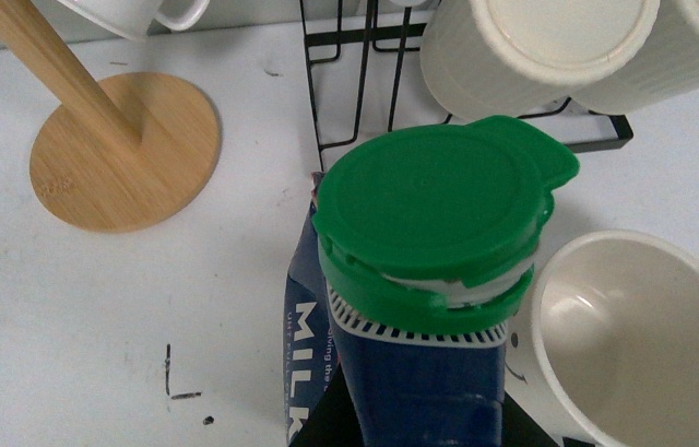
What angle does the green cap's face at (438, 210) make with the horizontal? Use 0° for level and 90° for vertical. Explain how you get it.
Normal (right, down, forward): x=-0.13, y=-0.55, z=-0.83
Up: x=0.01, y=-0.36, z=-0.93
Result: 15°.

